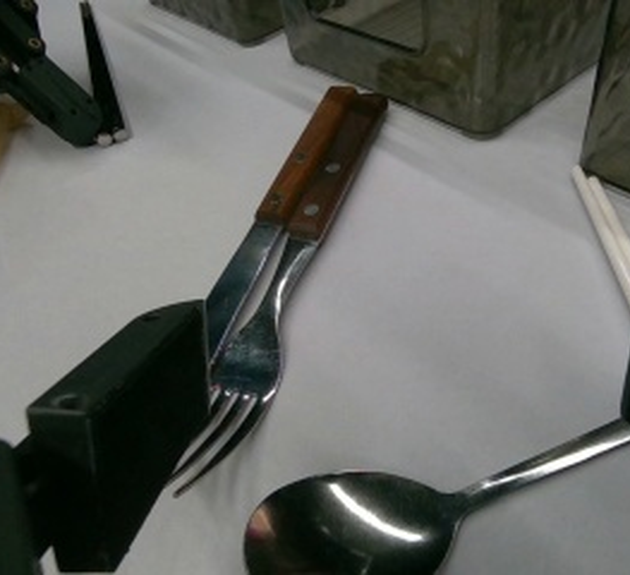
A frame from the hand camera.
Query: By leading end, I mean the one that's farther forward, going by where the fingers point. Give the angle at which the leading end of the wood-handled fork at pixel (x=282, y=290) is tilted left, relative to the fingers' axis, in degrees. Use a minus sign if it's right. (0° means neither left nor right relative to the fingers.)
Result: -18
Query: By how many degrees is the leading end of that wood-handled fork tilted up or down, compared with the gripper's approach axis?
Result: 37° up
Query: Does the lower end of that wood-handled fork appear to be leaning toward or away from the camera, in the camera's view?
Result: Toward the camera
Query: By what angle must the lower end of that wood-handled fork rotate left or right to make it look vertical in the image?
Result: Turn it 23° right
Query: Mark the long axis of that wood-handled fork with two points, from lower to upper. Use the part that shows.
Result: (x=191, y=500) and (x=368, y=90)
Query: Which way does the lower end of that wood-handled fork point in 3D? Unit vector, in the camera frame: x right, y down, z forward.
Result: x=-0.30, y=0.79, z=-0.54
